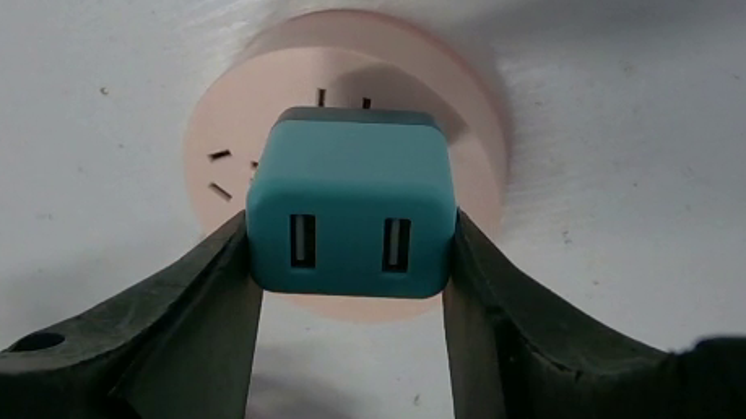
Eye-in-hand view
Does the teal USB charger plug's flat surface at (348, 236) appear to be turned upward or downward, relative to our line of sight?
Down
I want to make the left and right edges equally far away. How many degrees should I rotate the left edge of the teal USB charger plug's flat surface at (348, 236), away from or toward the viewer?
Turn it toward the viewer by 5 degrees
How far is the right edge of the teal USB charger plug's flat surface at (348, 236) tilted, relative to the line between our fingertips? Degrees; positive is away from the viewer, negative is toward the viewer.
-2
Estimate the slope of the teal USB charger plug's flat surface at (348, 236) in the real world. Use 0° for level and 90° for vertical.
15 degrees
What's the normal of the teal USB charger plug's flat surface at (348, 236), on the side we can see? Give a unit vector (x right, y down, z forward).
[-0.04, 0.41, -0.91]
